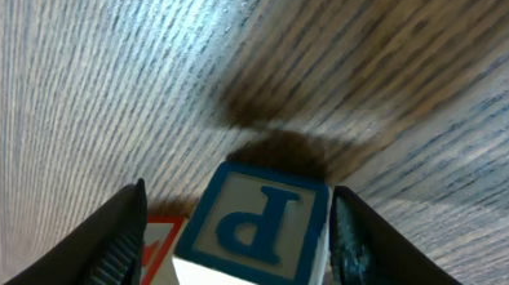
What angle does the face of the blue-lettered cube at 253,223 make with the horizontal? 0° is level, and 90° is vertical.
84 degrees
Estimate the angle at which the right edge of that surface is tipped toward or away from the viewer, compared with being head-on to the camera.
toward the viewer by 7 degrees
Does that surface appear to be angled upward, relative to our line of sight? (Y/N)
Y
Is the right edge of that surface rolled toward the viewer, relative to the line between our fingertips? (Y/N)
Y
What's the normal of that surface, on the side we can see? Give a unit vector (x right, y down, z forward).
(-0.11, -0.63, -0.76)
